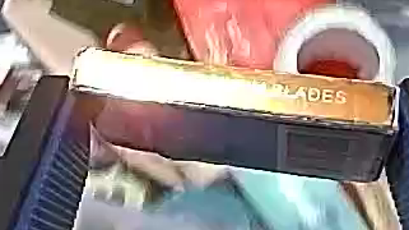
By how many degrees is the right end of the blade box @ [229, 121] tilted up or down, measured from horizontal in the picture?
Down by 7 degrees.
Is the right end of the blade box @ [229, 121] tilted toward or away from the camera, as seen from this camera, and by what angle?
Toward by 7 degrees.
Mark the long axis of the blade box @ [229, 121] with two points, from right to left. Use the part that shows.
[394, 138] and [65, 97]
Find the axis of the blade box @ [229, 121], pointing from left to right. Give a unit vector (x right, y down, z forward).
[0.98, 0.13, -0.15]
